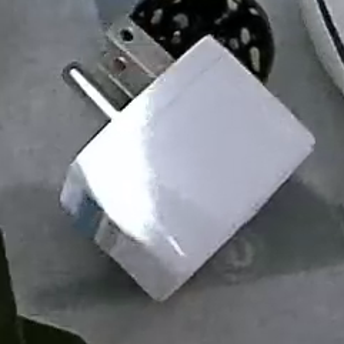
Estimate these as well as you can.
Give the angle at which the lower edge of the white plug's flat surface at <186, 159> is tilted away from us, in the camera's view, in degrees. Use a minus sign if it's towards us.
-14
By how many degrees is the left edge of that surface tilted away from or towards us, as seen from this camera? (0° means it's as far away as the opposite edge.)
14° towards us
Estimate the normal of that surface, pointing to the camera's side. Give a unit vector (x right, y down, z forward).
(0.23, -0.22, -0.95)
